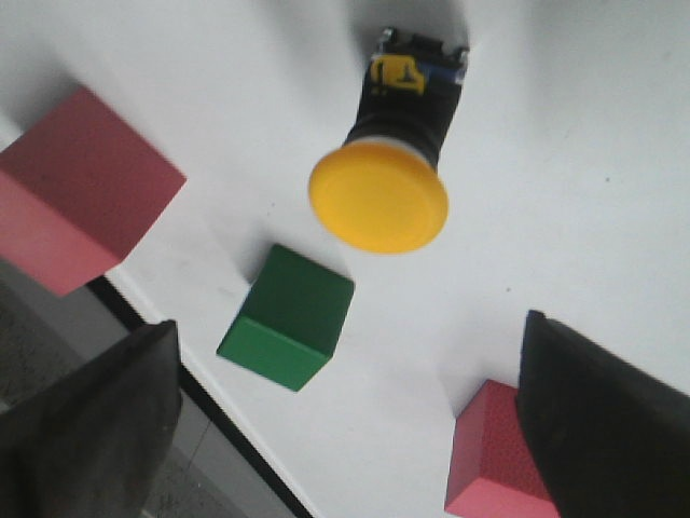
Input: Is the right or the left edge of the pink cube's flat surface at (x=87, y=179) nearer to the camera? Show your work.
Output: Normal (right, down, forward): (0.76, -0.28, -0.59)
Result: left
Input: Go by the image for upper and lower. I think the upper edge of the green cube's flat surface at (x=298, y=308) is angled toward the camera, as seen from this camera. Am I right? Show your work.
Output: Normal (right, down, forward): (0.41, -0.52, -0.75)
Result: no
